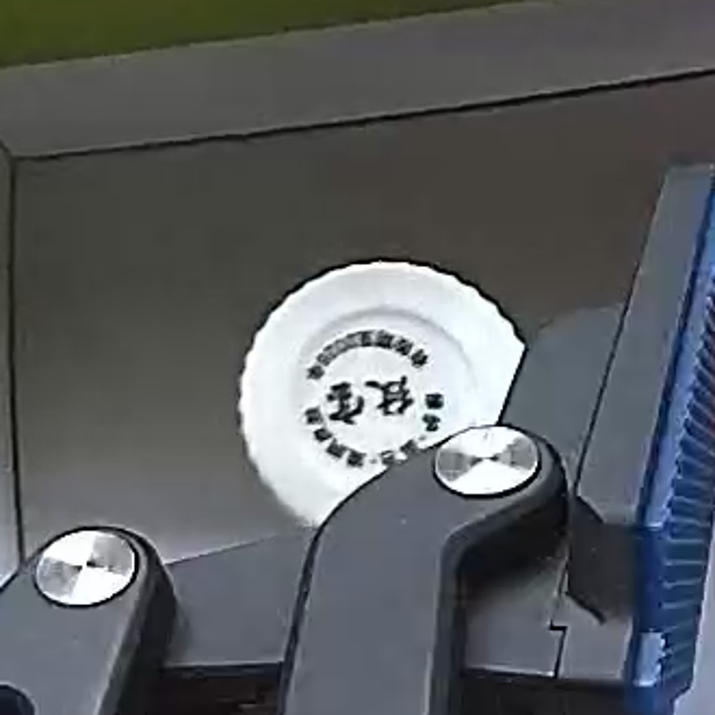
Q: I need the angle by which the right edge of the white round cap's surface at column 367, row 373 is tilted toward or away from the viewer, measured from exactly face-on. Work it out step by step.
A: Normal (right, down, forward): (-0.15, -0.28, -0.95)
Result: toward by 8°
